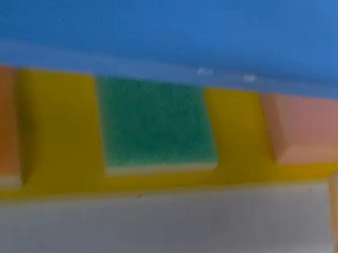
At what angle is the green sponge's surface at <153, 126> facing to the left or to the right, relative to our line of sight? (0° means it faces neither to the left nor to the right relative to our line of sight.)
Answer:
to the right by 8°
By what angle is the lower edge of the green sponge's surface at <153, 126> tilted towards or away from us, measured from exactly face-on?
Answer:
towards us by 28°
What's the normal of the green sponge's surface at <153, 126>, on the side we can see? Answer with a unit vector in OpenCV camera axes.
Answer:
[0.14, -0.47, -0.87]
